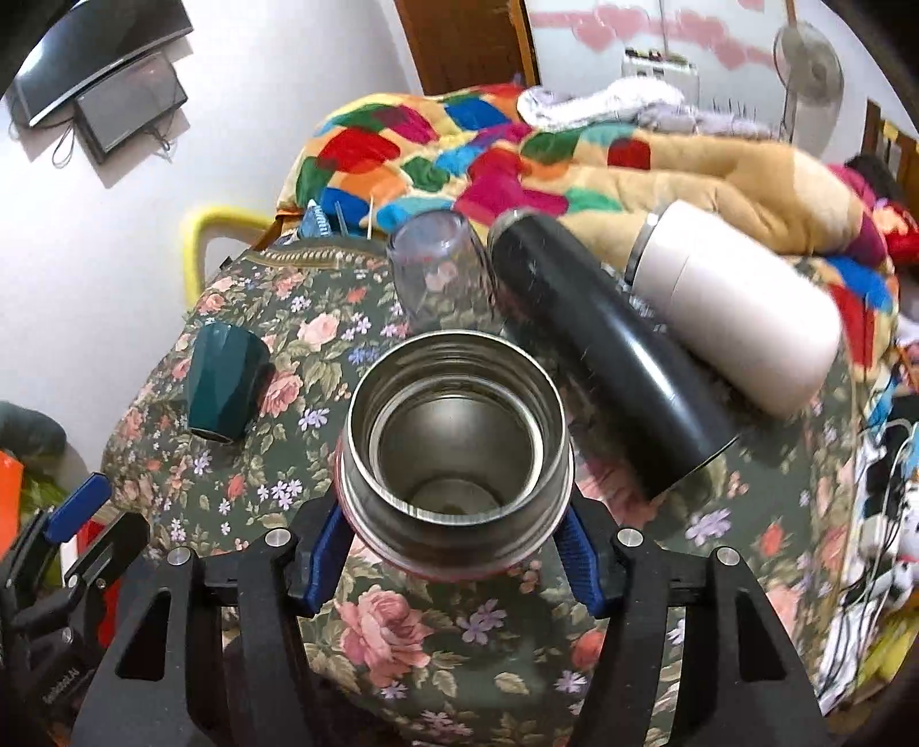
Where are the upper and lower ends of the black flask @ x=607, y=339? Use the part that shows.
x=496, y=221 and x=700, y=470
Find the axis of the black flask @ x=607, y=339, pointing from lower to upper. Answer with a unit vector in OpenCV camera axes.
x=-0.36, y=-0.73, z=0.58
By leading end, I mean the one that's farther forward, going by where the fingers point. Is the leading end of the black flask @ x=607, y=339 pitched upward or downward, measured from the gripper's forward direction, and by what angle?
Upward by 37°
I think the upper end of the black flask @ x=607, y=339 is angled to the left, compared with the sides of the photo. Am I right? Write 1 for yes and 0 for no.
1
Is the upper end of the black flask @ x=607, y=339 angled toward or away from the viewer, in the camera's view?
Away from the viewer
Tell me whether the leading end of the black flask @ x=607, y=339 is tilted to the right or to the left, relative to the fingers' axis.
To the left
